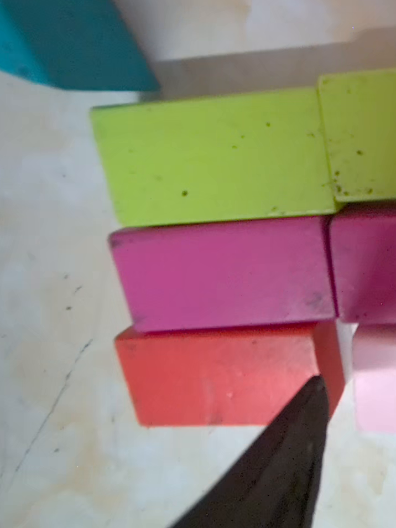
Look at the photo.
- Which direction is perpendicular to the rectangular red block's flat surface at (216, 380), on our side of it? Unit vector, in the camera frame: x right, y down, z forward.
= [-0.57, 0.37, -0.73]
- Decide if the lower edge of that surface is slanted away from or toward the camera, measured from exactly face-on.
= away
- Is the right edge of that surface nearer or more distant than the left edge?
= nearer
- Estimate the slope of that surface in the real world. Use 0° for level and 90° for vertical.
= 0°
